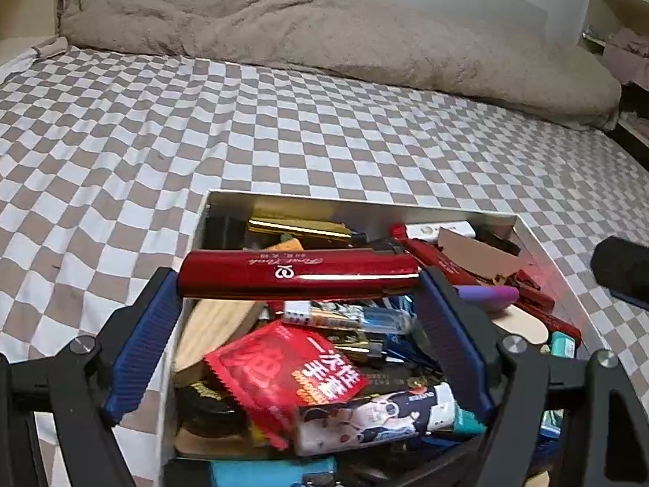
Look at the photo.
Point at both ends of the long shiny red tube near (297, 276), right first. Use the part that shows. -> (418, 273) and (177, 272)
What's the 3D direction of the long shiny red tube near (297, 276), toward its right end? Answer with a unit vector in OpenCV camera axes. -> [1.00, -0.01, 0.04]
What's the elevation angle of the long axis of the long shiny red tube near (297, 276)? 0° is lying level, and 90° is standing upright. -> 15°
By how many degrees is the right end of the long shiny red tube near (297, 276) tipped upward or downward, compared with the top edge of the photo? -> 0°
